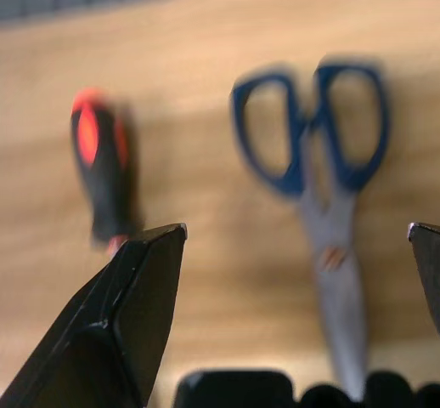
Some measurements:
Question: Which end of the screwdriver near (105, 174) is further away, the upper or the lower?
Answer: The upper end

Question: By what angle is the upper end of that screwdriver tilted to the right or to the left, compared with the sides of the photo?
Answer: To the left by 11 degrees

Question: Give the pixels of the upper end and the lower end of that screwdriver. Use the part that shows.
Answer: (89, 88) and (121, 253)

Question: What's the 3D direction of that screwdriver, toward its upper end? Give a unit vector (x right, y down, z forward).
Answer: x=-0.25, y=-0.94, z=0.24

